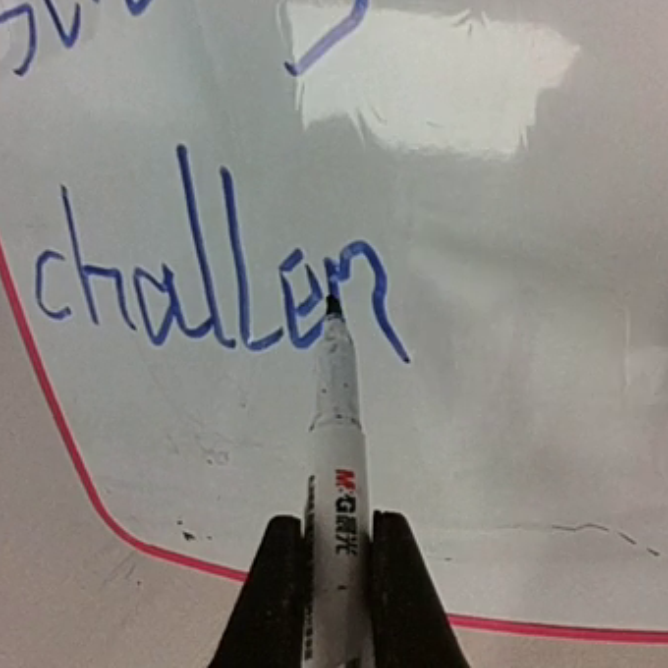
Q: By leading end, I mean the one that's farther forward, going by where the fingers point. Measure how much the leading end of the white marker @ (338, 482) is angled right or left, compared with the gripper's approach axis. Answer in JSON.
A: {"direction": "right", "degrees": 1}
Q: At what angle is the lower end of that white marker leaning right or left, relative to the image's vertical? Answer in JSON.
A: {"direction": "left", "degrees": 1}
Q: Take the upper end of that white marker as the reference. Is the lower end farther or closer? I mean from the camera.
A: closer
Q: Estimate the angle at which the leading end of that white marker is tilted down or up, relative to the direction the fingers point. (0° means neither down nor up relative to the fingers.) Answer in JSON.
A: {"direction": "down", "degrees": 2}
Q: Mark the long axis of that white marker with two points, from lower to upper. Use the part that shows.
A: (334, 667) and (340, 297)
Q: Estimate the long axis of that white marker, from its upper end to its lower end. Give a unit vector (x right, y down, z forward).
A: [-0.02, 0.59, -0.81]
